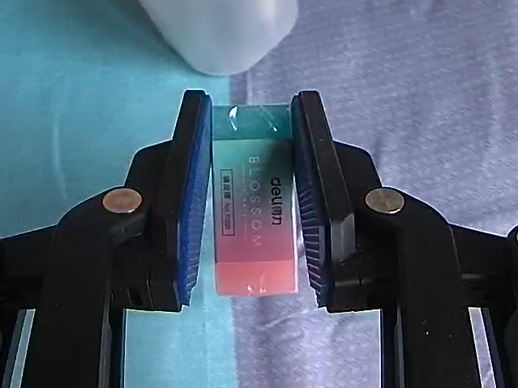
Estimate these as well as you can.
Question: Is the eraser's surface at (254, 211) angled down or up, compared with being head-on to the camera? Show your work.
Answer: Normal (right, down, forward): [0.02, 0.16, -0.99]
Result: down

